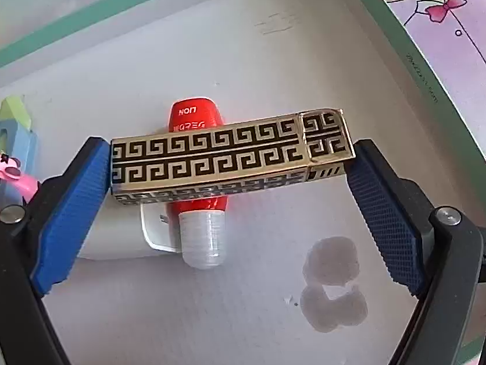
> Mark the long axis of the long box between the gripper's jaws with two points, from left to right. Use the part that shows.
109,177 and 350,133
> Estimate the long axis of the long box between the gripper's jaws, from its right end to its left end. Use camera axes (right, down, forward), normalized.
x=-0.98, y=0.18, z=0.04
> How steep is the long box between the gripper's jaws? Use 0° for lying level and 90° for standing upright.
6 degrees
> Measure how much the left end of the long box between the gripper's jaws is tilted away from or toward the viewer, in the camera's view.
away from the viewer by 4 degrees
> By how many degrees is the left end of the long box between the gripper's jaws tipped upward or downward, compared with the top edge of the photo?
downward by 10 degrees
